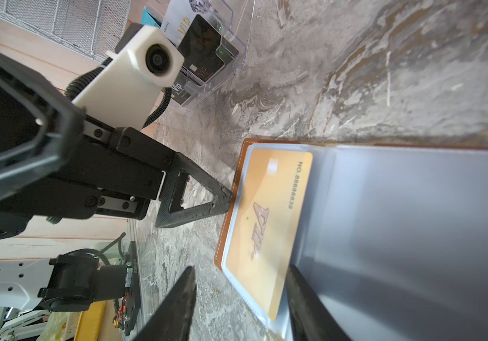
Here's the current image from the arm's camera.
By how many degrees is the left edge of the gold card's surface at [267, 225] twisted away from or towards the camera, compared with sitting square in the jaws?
54 degrees away from the camera
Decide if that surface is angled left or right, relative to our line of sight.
Left
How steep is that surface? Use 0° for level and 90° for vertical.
0 degrees
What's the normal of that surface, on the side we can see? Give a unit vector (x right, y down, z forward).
(-0.79, -0.19, -0.58)
